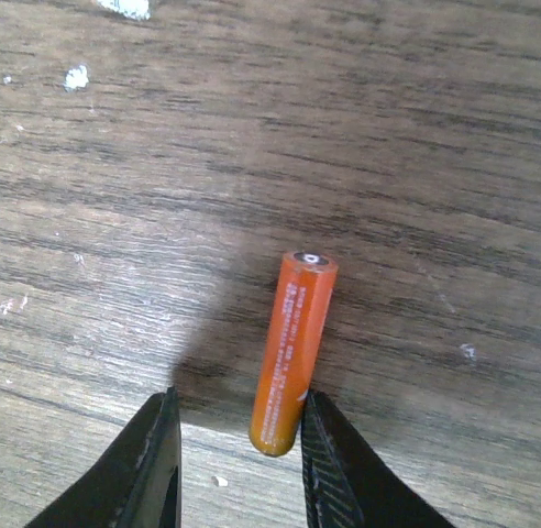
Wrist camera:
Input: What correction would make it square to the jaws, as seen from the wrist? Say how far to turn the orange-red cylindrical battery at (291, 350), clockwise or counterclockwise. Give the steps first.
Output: Ends: upper (312, 252); lower (268, 454)
Axis, lower to upper (right, down, forward): (0.17, -0.93, -0.31)
Fingers: (-0.03, -0.42, 0.91)
Result: Turn it counterclockwise by 9°.
